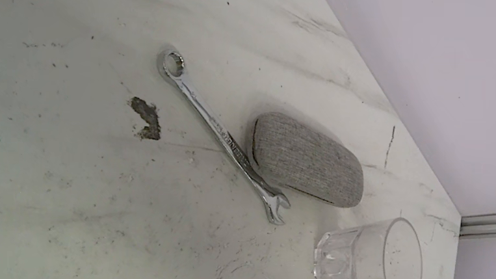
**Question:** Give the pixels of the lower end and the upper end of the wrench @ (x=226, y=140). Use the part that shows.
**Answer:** (x=287, y=219) and (x=158, y=53)

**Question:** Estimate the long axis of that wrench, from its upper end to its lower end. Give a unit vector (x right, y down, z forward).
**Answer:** (0.57, 0.73, 0.37)

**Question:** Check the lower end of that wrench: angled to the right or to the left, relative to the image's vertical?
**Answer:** To the right

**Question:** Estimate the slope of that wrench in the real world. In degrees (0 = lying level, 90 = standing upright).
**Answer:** 0 deg

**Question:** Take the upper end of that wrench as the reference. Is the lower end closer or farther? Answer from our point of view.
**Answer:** Farther

